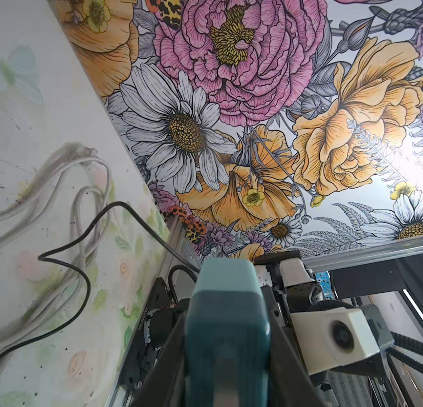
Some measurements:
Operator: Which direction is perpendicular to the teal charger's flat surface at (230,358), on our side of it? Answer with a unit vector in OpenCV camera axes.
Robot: x=-0.06, y=0.16, z=-0.99
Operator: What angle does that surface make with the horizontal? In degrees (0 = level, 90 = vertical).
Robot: 80°.
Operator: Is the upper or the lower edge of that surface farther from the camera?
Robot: Lower.
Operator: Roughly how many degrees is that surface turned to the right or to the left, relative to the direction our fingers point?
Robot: 0°.
